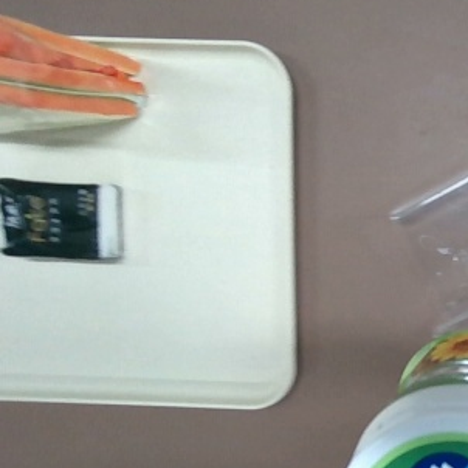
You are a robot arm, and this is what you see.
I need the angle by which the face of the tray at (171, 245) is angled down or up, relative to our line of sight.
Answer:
Down by 2°.
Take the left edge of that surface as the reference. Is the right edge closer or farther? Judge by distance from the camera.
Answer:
Closer.
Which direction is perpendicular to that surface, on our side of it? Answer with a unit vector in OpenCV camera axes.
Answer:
(-0.42, 0.02, -0.91)
